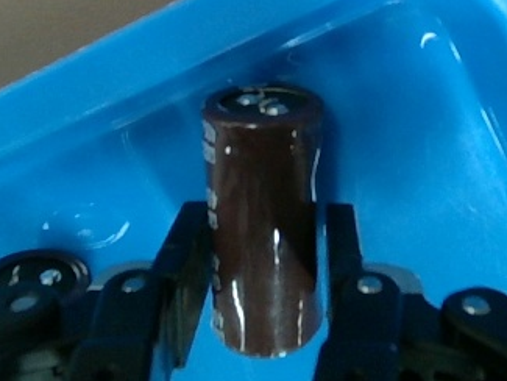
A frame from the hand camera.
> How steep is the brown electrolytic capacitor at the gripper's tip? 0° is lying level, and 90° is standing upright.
3°
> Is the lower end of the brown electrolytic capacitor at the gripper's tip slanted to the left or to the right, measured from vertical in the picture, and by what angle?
1° right
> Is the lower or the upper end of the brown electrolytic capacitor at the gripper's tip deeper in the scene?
lower
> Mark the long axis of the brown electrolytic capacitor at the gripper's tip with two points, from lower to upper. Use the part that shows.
[264, 358] and [257, 86]
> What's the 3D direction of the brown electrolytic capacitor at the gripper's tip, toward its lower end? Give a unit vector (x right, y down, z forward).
x=0.03, y=0.91, z=0.40
